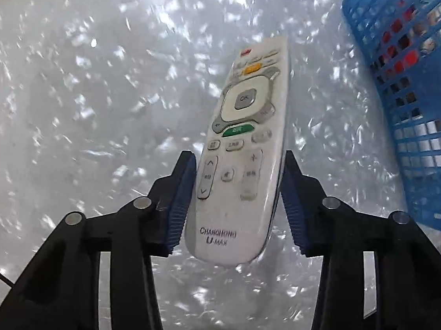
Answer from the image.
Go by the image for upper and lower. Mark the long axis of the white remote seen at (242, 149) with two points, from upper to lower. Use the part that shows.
(265, 32) and (218, 265)

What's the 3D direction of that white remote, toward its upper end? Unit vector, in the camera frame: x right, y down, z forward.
[0.22, -0.93, 0.30]

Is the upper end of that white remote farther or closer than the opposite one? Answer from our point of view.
Farther

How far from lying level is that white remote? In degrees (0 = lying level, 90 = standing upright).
18 degrees

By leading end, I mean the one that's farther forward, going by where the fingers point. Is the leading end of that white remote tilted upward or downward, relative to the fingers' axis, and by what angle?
40 degrees upward

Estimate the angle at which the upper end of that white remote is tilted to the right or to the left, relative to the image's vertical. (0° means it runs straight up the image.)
12 degrees to the right

